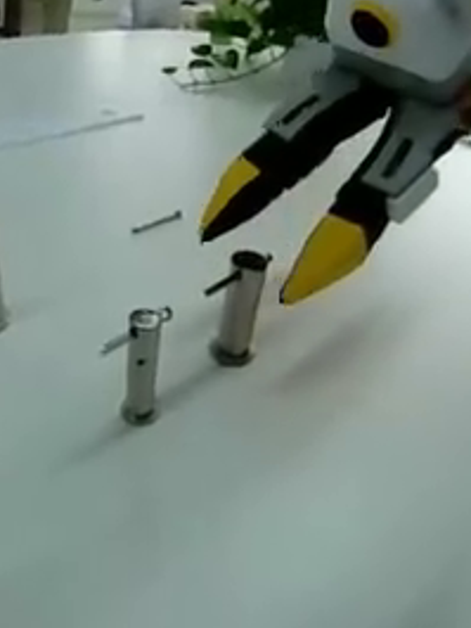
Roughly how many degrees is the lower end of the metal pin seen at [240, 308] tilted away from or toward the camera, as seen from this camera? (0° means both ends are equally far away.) Away by 38 deg
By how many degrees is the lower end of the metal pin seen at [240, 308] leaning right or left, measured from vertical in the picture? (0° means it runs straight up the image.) Left by 13 deg
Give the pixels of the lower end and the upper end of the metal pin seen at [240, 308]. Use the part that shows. [227, 365] and [253, 251]
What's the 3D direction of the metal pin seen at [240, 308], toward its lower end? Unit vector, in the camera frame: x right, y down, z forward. [-0.17, 0.76, 0.62]
